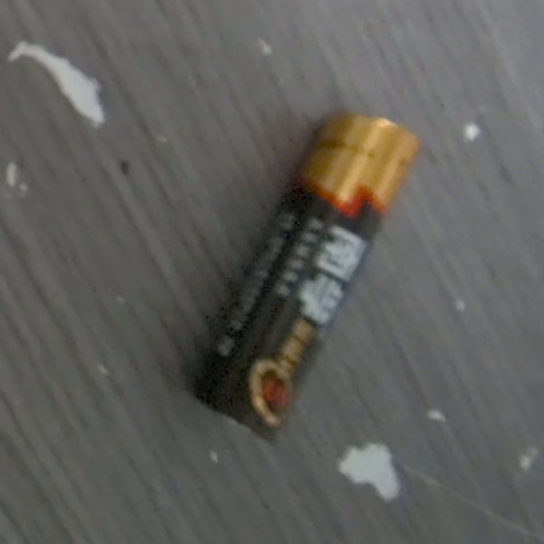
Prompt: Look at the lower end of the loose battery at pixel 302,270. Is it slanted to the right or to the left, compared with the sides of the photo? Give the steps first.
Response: Ends: lower 229,417; upper 379,116
Result: Left.

